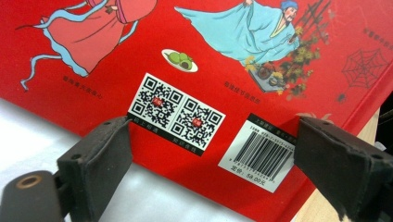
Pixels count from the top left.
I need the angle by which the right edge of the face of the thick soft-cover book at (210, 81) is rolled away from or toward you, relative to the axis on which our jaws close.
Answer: 0°
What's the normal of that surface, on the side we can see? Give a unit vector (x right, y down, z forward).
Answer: x=0.01, y=0.17, z=-0.98
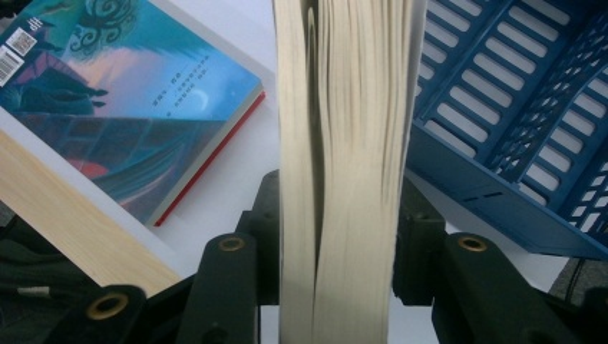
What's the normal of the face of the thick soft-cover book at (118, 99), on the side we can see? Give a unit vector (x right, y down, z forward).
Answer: x=-0.04, y=-0.15, z=-0.99
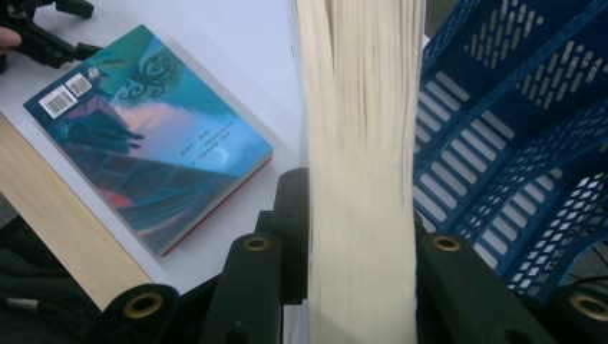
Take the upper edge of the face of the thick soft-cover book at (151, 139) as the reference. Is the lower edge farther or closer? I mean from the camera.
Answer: closer
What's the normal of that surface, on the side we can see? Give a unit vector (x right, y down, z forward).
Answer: x=0.06, y=-0.28, z=-0.96
